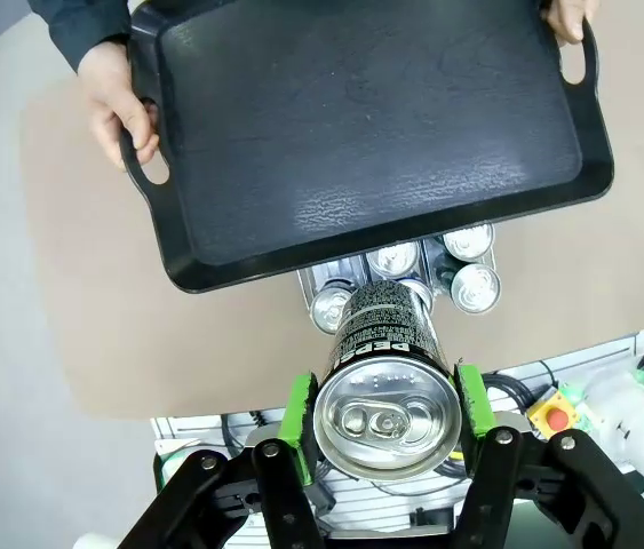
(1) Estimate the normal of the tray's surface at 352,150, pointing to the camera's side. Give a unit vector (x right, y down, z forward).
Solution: [-0.14, 0.18, -0.97]
